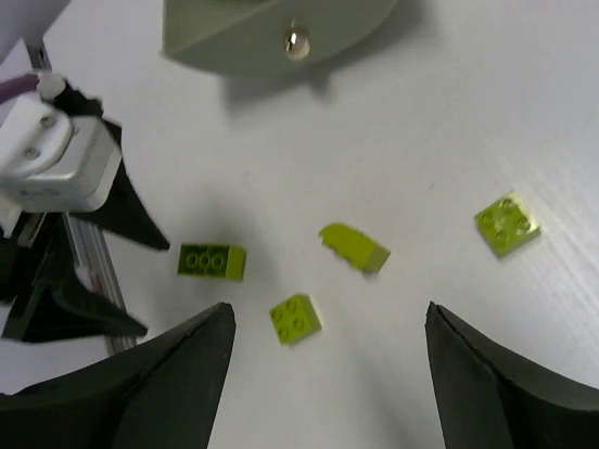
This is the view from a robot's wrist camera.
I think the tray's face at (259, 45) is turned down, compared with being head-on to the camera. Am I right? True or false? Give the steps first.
Normal (right, down, forward): (0.05, 0.96, -0.29)
Result: True
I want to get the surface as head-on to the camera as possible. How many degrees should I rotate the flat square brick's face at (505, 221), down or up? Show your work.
Normal (right, down, forward): (-0.58, -0.14, -0.80)
Result: Turn it down by 9 degrees
